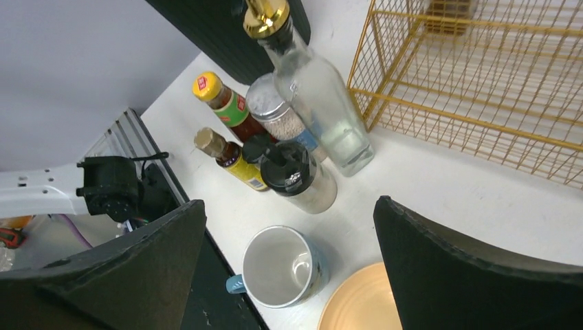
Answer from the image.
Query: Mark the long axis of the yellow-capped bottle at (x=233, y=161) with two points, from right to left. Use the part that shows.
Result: (x=266, y=190) and (x=198, y=131)
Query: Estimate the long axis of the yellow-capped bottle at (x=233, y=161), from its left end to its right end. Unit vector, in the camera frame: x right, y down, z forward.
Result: (0.45, 0.50, 0.74)
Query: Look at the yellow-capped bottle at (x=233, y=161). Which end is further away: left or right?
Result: right
